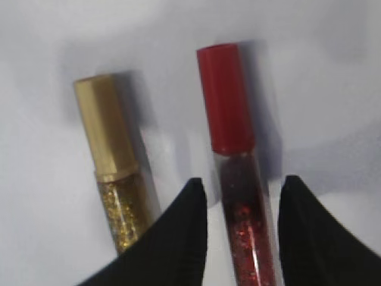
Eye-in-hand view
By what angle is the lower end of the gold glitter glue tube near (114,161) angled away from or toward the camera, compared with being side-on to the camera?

Away by 16 degrees.

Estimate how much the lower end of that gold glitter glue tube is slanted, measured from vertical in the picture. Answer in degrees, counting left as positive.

-12

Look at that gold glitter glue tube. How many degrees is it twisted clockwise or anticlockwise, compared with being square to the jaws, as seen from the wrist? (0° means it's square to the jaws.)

Anticlockwise by 8 degrees.

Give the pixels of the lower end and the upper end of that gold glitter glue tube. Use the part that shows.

(133,249) and (95,76)

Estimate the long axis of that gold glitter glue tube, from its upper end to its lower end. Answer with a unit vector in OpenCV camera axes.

[0.17, 0.95, 0.26]

